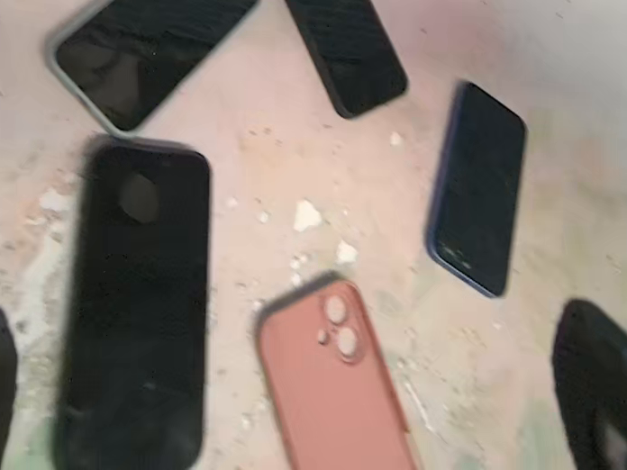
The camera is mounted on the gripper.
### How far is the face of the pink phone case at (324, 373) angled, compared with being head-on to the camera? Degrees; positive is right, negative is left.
32

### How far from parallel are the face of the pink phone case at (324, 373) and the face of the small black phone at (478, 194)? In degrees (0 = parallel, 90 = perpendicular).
2°

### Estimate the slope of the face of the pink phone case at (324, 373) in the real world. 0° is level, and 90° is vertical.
2°

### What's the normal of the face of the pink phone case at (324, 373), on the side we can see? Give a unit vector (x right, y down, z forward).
[0.52, -0.18, -0.84]

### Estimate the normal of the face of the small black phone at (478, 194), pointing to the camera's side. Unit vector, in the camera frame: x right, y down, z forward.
[0.50, -0.16, -0.85]

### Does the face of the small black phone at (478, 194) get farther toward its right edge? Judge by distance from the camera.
yes

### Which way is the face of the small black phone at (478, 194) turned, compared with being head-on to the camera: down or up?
up

